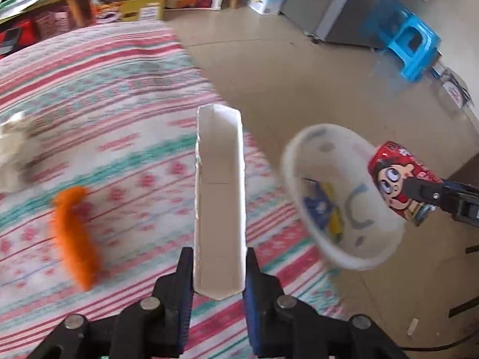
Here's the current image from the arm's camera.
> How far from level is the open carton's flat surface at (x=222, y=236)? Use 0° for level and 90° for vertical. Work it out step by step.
Normal (right, down, forward): (0.16, -0.26, -0.95)
Up: (0.28, -0.46, -0.84)
Result: 14 deg.
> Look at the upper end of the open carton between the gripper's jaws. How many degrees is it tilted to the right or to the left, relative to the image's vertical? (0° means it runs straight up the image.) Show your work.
Ends: upper (x=221, y=103); lower (x=218, y=300)
Result: Right by 1 deg.
